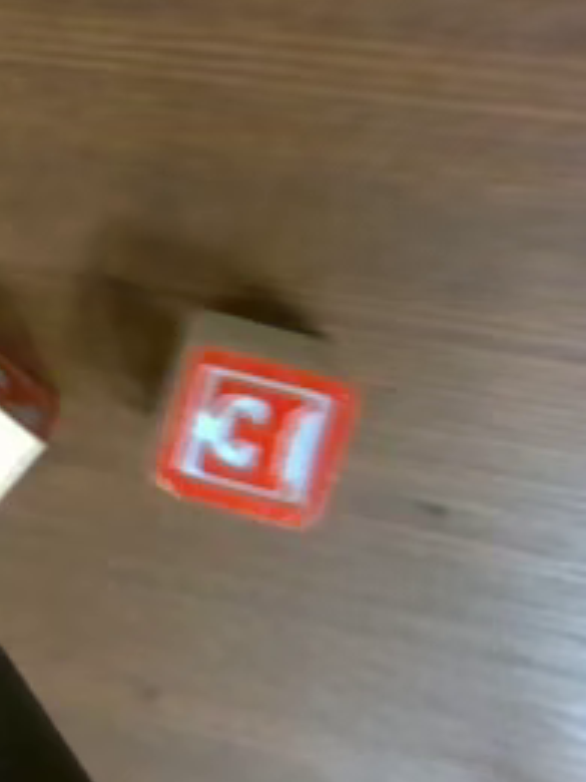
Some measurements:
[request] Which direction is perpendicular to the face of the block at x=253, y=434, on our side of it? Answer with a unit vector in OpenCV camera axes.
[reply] (0.11, 0.28, -0.96)
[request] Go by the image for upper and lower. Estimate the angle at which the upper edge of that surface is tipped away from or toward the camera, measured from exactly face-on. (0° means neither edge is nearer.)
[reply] 19° toward
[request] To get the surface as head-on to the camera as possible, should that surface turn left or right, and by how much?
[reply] turn it 4° left
